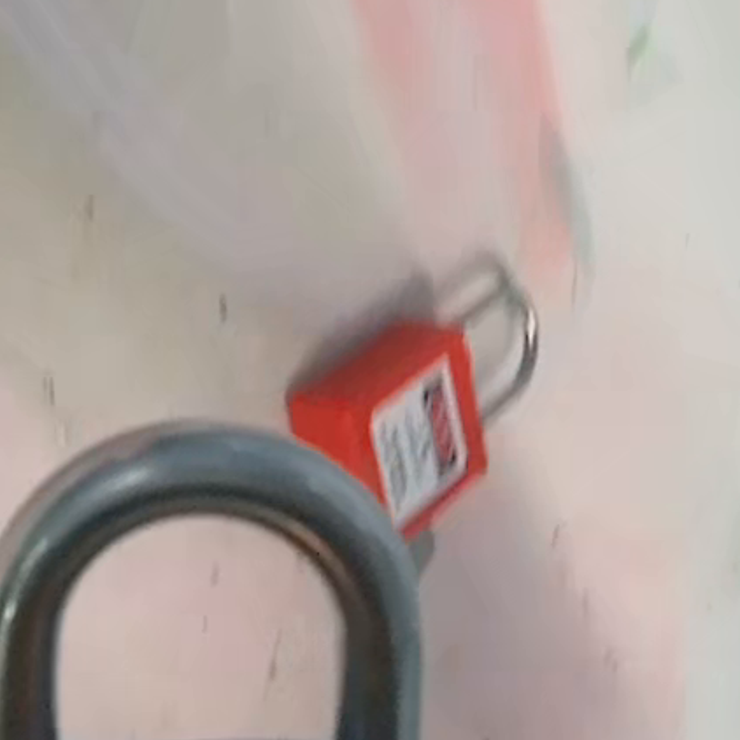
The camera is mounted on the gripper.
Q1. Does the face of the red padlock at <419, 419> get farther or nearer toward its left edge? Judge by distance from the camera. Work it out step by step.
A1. Normal (right, down, forward): (0.76, 0.11, -0.64)
Result: Nearer.

